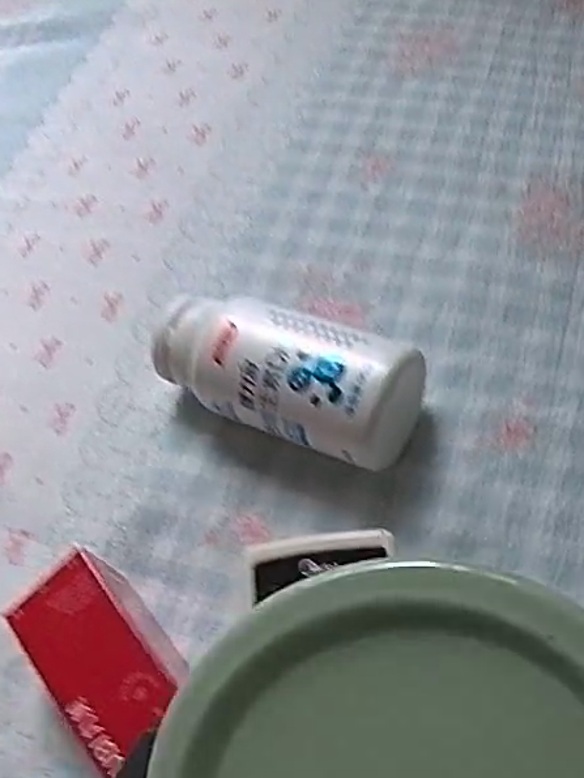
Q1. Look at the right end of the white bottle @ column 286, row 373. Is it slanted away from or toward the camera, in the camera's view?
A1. toward the camera

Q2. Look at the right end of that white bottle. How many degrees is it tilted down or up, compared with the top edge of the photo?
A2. down by 19 degrees

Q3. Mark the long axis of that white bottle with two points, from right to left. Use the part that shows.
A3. column 416, row 420 and column 155, row 329

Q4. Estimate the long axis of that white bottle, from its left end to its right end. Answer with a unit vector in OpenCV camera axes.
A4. [0.84, 0.30, -0.45]

